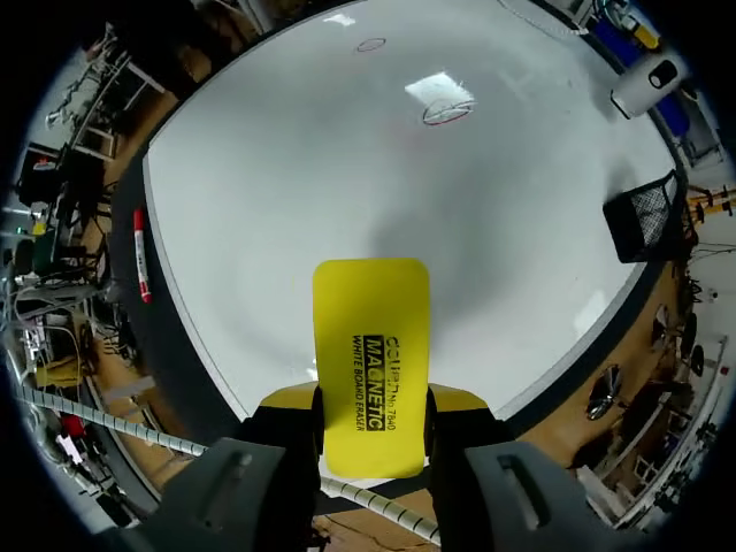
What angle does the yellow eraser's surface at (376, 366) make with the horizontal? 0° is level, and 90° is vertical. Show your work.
Normal (right, down, forward): [-0.04, -0.08, -1.00]
Up: [-0.12, -0.01, -0.99]
Result: 6 deg.
